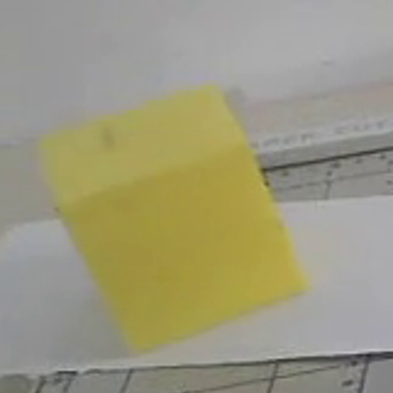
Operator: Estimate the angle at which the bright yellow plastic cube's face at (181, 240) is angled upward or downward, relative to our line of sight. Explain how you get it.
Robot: Normal (right, down, forward): [0.18, 0.36, -0.91]
Result: 23° downward
